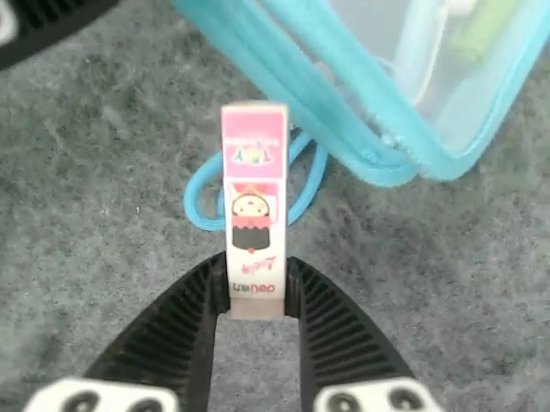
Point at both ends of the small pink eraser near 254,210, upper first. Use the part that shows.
251,101 and 257,319
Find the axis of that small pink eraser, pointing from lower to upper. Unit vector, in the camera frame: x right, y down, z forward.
x=-0.01, y=-0.93, z=-0.38
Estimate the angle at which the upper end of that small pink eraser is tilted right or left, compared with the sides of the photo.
left by 2°
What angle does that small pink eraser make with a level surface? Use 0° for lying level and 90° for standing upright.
14°
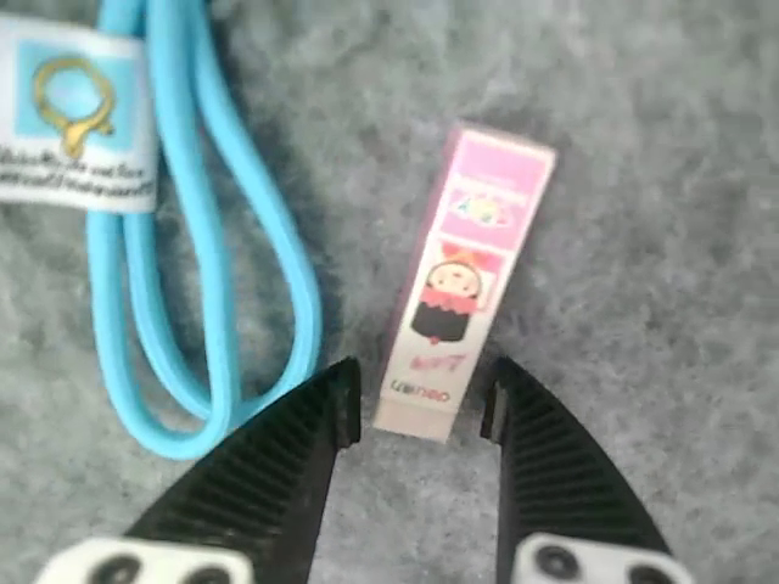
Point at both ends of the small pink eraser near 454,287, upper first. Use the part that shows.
509,134 and 400,436
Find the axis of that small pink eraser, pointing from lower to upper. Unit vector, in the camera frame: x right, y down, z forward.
x=0.27, y=-0.88, z=-0.39
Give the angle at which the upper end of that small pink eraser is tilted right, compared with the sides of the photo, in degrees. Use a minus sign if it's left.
20
